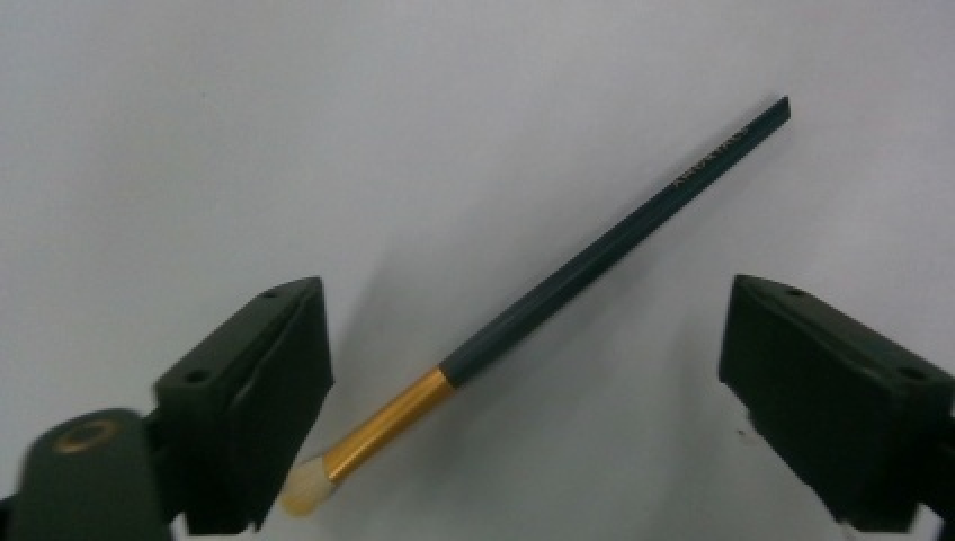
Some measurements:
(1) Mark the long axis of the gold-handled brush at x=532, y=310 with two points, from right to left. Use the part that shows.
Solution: x=790, y=103 and x=284, y=506
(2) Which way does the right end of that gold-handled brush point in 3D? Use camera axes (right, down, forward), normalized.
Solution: x=0.78, y=-0.62, z=0.02
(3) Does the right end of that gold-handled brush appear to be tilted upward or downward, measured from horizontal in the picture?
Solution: upward
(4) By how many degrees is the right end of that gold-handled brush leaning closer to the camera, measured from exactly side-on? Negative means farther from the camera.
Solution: -5
